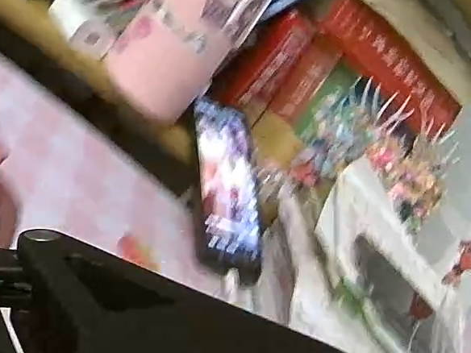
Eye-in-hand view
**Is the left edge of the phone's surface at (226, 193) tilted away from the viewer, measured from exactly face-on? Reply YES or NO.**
NO

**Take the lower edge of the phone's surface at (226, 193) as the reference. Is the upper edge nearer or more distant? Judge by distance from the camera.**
more distant

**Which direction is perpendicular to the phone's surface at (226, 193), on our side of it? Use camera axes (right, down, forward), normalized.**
x=0.67, y=-0.43, z=-0.61

